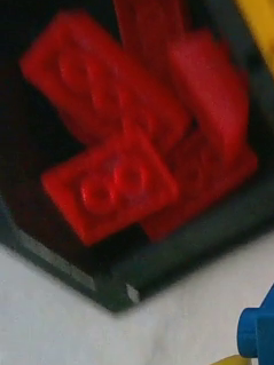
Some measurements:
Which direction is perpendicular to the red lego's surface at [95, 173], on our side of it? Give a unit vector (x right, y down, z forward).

(-0.28, 0.11, -0.95)

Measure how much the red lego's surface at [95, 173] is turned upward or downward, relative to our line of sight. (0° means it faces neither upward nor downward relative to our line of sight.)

6 degrees down.

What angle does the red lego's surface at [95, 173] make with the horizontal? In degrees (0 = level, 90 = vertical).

17 degrees.

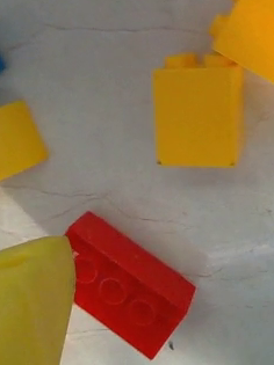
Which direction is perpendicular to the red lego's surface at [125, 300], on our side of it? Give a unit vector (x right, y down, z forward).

(-0.31, 0.28, -0.91)

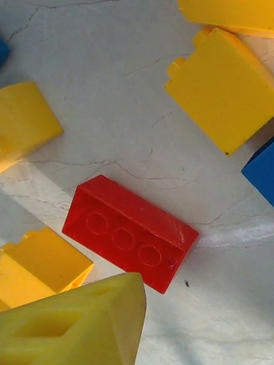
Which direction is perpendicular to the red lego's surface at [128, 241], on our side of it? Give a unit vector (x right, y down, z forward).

(-0.49, 0.30, -0.82)

